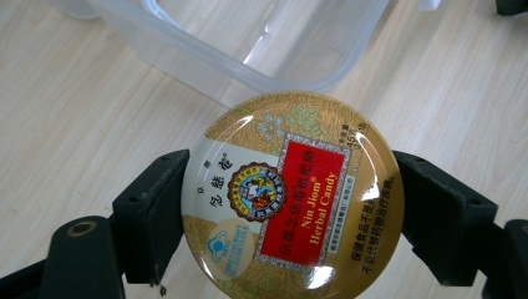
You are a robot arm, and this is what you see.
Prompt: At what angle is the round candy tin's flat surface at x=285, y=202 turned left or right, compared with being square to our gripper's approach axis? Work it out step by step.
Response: Normal (right, down, forward): x=-0.02, y=-0.04, z=-1.00
Fingers: x=0.00, y=-0.30, z=0.95
Result: 1° left

